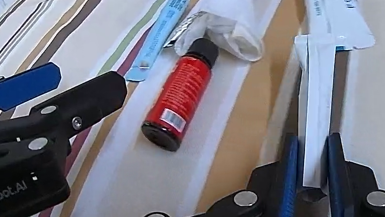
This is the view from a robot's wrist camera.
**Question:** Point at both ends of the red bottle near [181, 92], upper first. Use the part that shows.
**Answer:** [209, 40] and [156, 145]

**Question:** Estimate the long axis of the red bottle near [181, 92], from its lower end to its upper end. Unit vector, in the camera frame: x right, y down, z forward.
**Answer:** [0.36, -0.77, 0.52]

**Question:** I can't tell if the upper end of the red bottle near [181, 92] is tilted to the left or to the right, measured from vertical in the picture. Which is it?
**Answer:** right

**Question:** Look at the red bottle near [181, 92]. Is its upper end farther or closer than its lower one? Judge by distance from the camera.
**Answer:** farther

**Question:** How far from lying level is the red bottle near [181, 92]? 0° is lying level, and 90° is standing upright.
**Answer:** 1°

